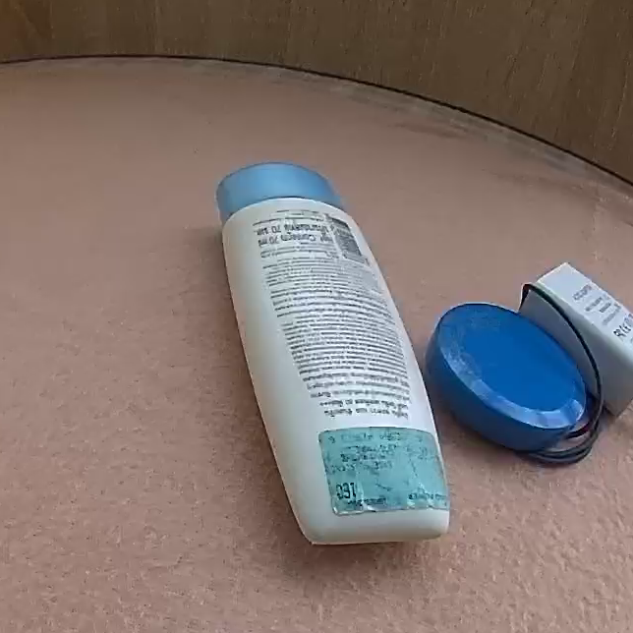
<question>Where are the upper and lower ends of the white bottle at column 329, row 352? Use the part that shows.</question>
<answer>column 267, row 160 and column 377, row 551</answer>
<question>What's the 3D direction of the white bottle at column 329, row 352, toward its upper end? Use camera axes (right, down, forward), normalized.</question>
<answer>[-0.19, -0.72, 0.66]</answer>
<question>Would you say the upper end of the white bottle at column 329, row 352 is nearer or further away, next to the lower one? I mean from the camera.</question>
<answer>Further away</answer>
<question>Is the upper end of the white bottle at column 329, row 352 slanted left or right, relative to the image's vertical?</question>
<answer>Left</answer>
